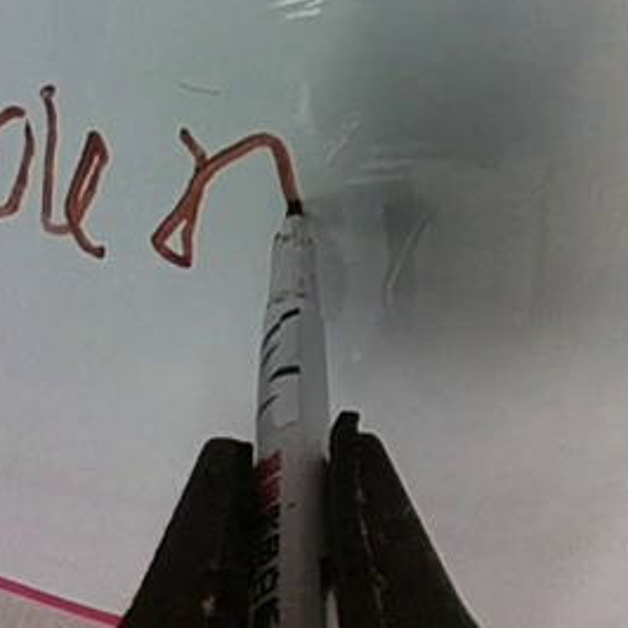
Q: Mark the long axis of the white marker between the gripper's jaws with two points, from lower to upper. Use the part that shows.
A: <288, 627> and <296, 204>
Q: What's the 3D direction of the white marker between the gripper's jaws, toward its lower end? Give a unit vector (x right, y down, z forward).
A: [0.02, 0.45, -0.89]
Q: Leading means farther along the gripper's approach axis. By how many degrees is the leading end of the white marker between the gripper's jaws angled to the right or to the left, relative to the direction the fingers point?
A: Right by 1 degree.
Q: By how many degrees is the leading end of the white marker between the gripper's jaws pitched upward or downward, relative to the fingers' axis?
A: Down by 17 degrees.
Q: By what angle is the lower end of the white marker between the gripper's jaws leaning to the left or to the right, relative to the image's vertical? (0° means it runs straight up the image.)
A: Left by 1 degree.
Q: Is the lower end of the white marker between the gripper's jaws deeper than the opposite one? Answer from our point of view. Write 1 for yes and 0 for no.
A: 0
